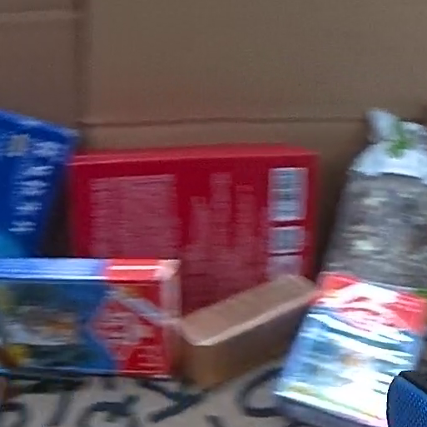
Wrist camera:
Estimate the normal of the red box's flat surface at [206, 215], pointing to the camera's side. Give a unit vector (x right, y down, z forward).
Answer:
[0.36, 0.23, -0.90]
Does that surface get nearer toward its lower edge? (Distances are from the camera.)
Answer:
no
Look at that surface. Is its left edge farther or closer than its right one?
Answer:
closer
